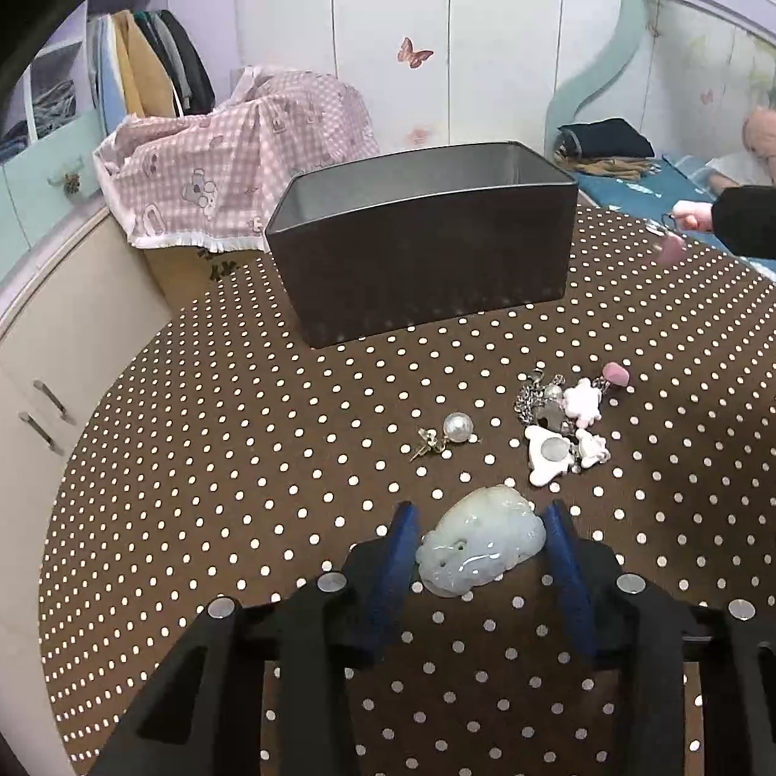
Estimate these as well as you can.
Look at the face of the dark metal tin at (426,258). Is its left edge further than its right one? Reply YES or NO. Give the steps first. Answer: Normal (right, down, forward): [0.11, 0.74, -0.66]
Result: NO
